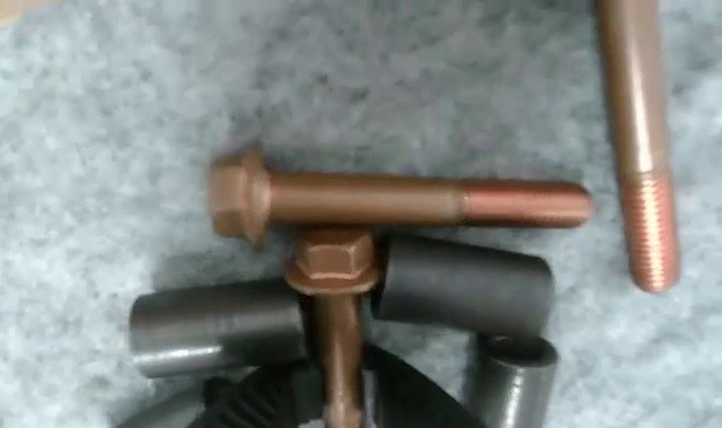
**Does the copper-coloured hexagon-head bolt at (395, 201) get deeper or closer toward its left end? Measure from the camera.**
closer

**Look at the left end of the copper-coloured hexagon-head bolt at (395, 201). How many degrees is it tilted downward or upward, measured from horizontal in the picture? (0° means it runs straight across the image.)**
up by 1 degree

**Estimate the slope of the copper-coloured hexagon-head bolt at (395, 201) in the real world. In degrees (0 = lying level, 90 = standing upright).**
5 degrees

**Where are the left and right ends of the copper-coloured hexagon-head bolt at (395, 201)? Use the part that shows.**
(207, 197) and (592, 204)

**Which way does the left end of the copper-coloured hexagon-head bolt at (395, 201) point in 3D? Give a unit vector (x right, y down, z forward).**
(-0.99, -0.01, -0.14)

